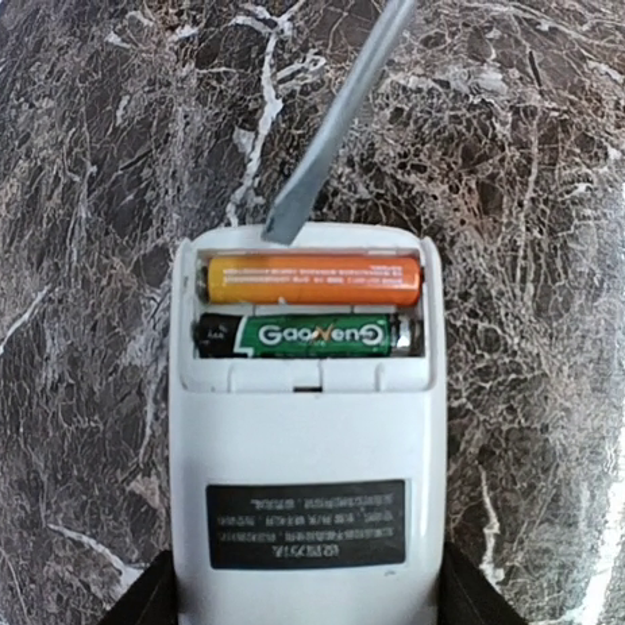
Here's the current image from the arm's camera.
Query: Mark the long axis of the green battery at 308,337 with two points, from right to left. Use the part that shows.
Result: 421,337 and 195,337
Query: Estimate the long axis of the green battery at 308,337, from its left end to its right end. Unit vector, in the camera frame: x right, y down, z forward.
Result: (1.00, 0.00, -0.01)
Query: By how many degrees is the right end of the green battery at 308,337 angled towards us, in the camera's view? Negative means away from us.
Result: 1
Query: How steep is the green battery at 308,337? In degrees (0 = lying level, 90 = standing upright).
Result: 12 degrees
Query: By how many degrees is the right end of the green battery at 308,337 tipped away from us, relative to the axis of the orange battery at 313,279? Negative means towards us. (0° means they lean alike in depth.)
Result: 1
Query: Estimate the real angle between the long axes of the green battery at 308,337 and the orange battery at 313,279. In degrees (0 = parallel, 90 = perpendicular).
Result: 1 degree
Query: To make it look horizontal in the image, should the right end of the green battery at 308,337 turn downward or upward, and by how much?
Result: 0 degrees
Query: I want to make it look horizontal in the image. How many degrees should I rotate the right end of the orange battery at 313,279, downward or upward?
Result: Turn it up by 1 degree
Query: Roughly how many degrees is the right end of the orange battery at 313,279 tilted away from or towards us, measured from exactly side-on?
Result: Towards by 1 degree
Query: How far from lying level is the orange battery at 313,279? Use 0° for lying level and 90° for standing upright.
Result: 12 degrees
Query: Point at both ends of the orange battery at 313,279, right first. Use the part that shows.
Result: 420,282 and 205,279
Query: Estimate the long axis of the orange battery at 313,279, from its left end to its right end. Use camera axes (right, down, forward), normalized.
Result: (1.00, 0.02, -0.02)
